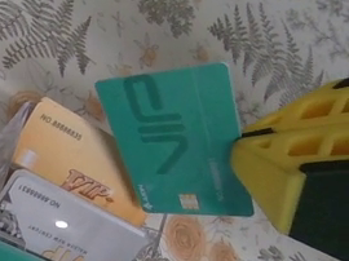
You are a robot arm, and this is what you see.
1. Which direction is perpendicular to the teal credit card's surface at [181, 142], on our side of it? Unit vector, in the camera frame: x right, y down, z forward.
x=-0.30, y=0.67, z=-0.68
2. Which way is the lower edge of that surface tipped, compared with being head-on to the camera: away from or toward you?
Away from me
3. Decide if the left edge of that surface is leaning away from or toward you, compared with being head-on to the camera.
Away from me
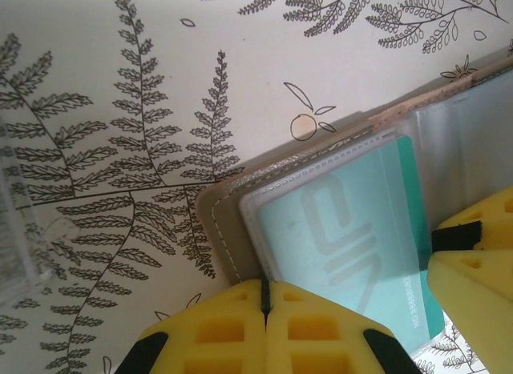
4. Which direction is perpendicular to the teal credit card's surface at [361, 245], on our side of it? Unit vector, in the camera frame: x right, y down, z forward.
x=0.32, y=0.22, z=-0.92
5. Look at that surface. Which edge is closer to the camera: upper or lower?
The upper edge
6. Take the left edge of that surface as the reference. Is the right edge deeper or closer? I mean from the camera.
Deeper
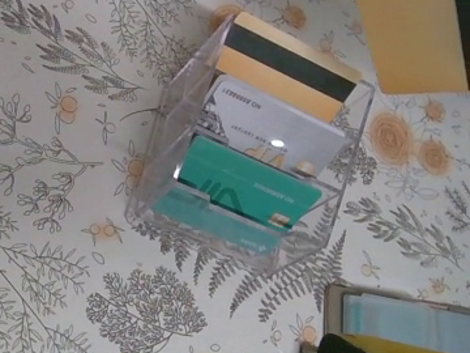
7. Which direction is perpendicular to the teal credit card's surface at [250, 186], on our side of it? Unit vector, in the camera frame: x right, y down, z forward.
x=0.22, y=0.57, z=-0.79
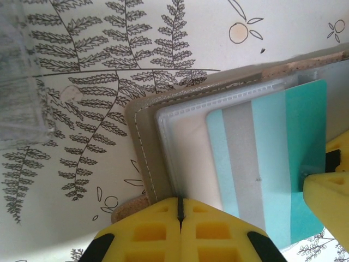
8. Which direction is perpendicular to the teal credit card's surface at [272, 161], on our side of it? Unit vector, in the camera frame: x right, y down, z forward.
x=0.17, y=0.30, z=-0.94
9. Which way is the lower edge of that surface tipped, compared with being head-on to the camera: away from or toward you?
Away from me
